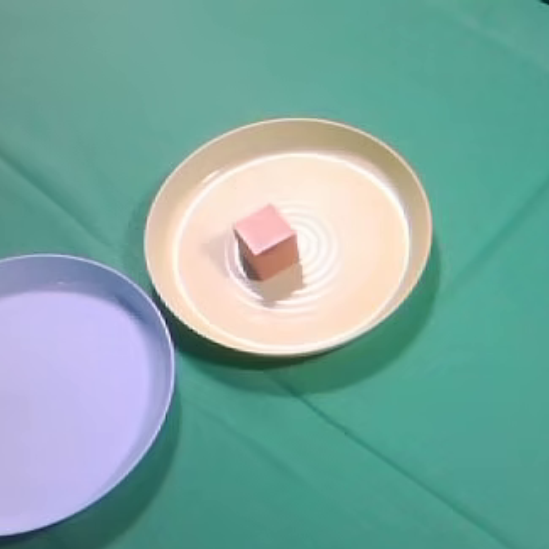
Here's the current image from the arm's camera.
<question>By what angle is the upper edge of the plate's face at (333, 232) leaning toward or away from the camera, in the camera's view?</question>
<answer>36° away from the camera</answer>
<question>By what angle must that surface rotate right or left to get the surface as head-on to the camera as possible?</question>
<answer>turn it 6° right</answer>
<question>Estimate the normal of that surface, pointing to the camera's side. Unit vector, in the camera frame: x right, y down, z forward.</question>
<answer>[-0.14, -0.55, -0.83]</answer>
